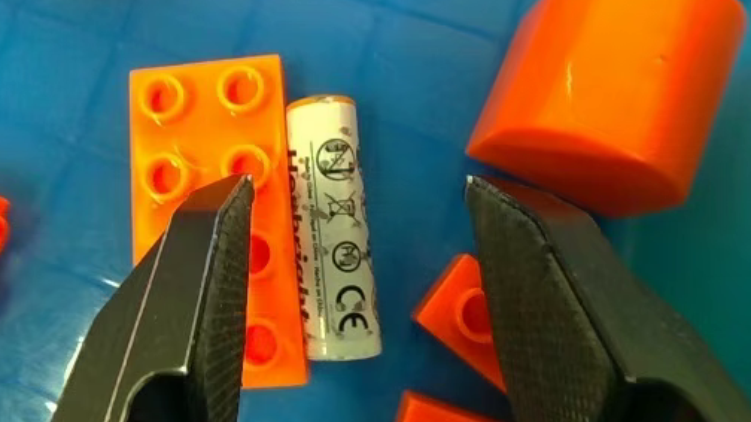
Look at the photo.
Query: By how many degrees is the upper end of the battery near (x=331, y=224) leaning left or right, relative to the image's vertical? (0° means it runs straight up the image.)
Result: left by 3°
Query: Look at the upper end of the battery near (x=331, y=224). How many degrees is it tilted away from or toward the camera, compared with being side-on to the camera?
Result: away by 5°
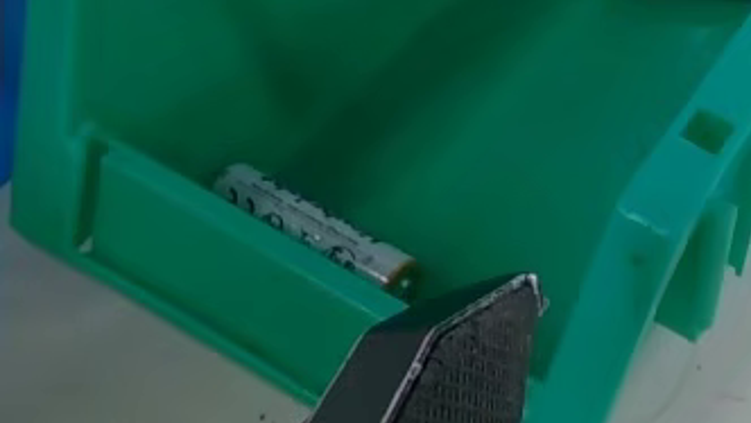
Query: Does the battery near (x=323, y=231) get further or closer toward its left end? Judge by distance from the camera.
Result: further
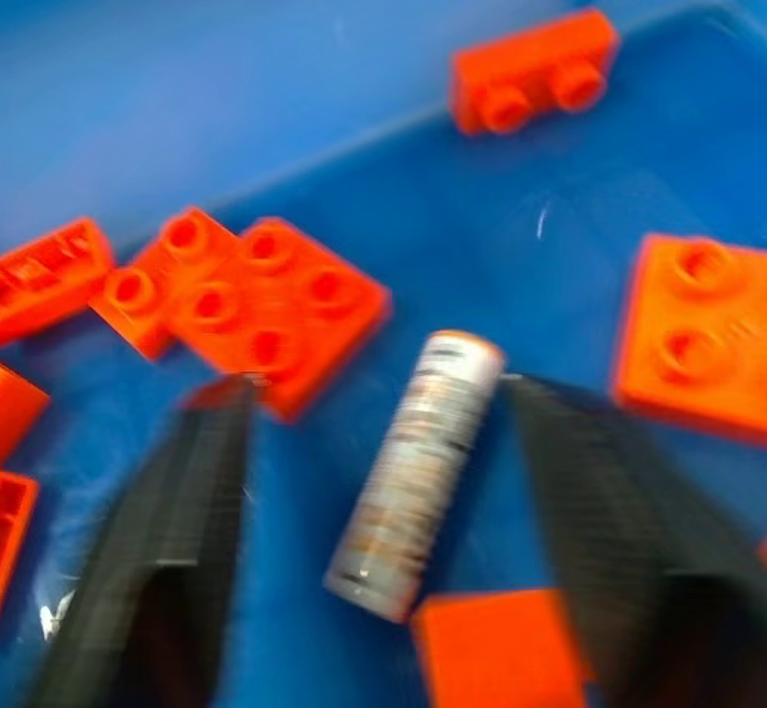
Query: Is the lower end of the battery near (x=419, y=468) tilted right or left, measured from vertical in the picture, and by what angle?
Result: left by 22°
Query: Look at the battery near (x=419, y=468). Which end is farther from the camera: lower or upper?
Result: upper
